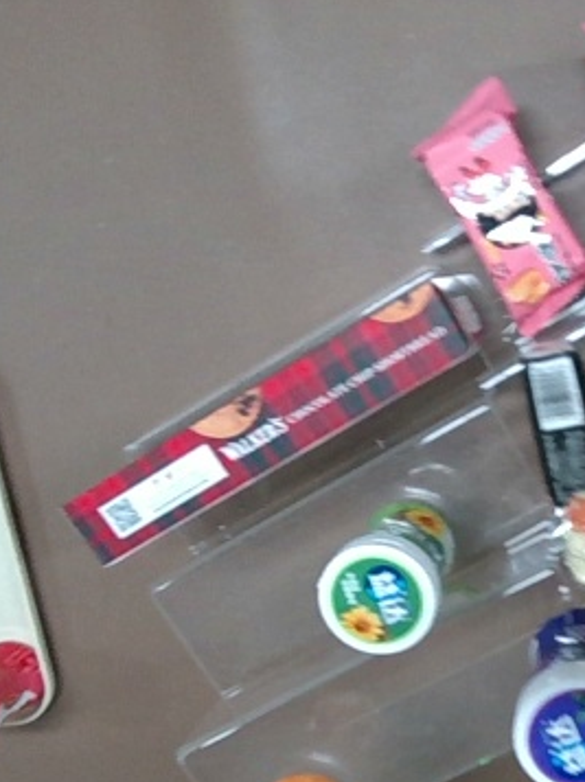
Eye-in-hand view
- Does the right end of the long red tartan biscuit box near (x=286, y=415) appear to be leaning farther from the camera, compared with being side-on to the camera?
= No
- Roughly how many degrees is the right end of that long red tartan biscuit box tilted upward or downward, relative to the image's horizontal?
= 32 deg up
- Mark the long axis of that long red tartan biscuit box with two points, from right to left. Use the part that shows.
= (x=470, y=301) and (x=86, y=540)
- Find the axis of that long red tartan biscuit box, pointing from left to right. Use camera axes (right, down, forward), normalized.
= (0.79, -0.52, -0.34)
